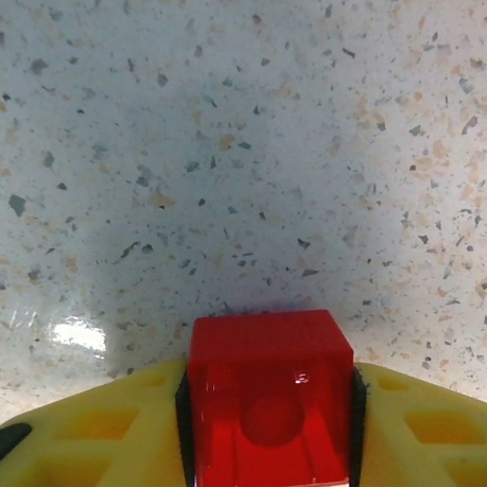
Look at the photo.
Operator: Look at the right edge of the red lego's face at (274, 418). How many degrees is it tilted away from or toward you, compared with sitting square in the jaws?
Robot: 8 degrees away from me.
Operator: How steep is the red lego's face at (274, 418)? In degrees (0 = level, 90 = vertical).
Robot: 13 degrees.
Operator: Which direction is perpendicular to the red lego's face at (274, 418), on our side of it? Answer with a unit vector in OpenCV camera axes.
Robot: [0.06, 0.04, -1.00]
